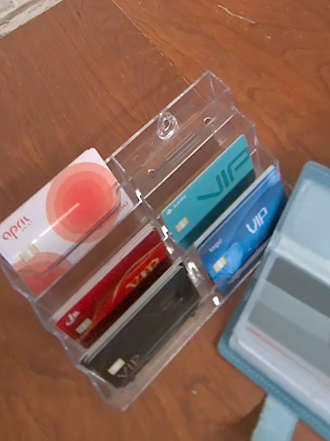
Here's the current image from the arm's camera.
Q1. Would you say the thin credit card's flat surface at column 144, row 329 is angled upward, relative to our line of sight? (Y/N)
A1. N

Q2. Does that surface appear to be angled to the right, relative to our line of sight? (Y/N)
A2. Y

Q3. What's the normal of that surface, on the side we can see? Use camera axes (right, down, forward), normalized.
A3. [0.58, 0.53, -0.62]

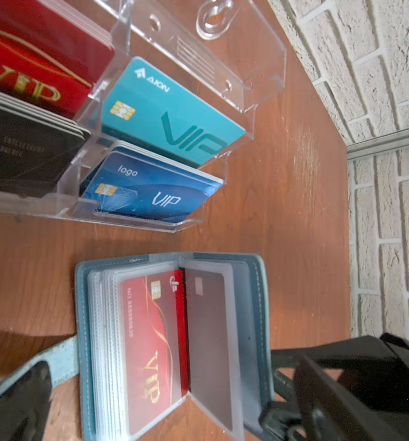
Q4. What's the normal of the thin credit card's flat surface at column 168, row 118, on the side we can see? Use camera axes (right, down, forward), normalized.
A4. [0.22, 0.92, -0.32]

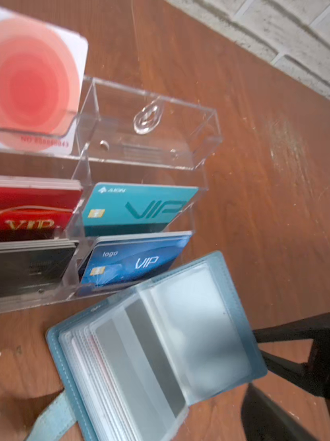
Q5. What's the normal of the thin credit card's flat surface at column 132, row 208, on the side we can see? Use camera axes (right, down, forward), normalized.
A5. [0.44, 0.76, -0.47]

